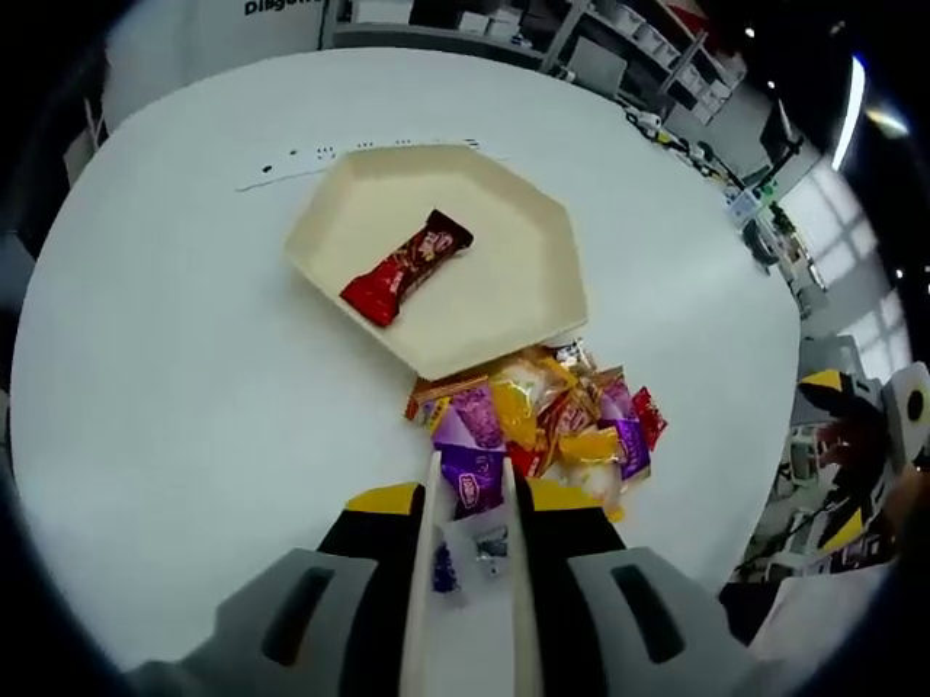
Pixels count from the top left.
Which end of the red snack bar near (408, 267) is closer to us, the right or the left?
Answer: Left.
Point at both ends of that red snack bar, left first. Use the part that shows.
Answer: (358, 316) and (460, 221)
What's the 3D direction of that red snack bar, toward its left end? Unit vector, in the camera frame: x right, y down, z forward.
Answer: [-0.54, 0.72, -0.44]
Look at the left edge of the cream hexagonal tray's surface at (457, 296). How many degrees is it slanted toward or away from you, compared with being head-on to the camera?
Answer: Toward by 18 degrees.
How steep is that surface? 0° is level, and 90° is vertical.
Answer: 1 degree.
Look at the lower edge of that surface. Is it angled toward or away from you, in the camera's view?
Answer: Toward.
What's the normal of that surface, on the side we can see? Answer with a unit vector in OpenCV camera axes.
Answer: [0.29, -0.38, -0.88]
